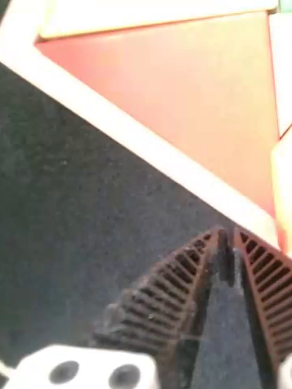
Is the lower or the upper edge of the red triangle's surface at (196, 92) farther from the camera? Lower.
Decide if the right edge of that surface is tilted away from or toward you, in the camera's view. Toward.
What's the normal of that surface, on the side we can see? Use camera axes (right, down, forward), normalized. x=-0.28, y=0.45, z=-0.85
